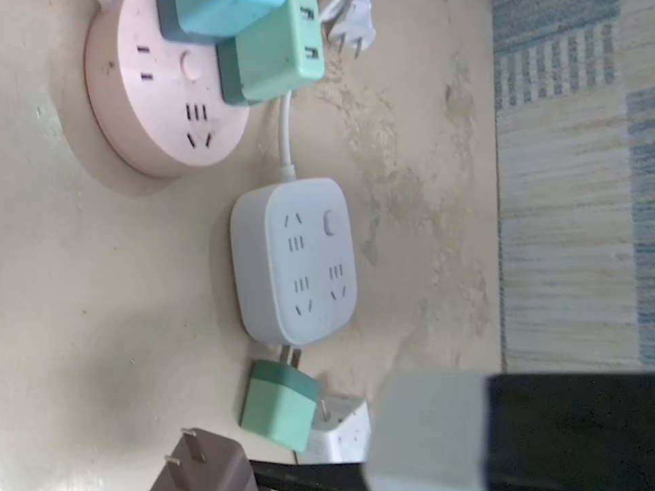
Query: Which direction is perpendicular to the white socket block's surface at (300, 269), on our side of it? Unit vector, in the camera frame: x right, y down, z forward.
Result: [0.87, -0.07, -0.49]
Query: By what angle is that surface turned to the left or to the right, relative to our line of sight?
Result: right by 58°
